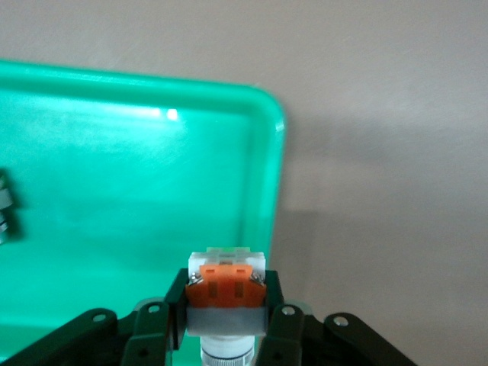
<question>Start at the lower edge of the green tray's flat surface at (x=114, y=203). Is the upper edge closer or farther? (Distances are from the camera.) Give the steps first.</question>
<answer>Normal (right, down, forward): [0.04, 0.23, -0.97]
Result: closer</answer>
